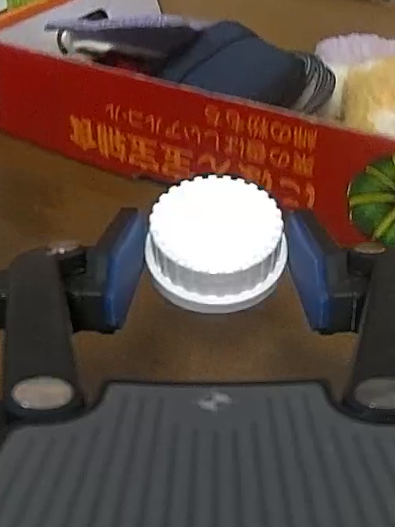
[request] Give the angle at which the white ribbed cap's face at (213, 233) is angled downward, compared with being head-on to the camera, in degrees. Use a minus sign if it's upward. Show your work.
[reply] Normal (right, down, forward): (-0.03, -0.60, -0.80)
Result: -40
